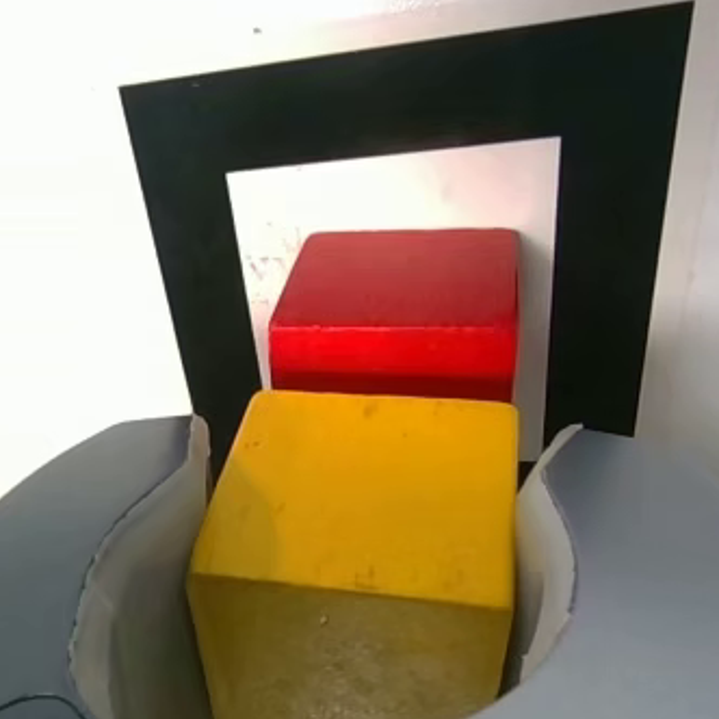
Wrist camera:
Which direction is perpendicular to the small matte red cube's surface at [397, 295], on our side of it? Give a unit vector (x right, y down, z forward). x=-0.03, y=-0.87, z=-0.49
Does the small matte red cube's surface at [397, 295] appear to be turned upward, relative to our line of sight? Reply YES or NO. YES
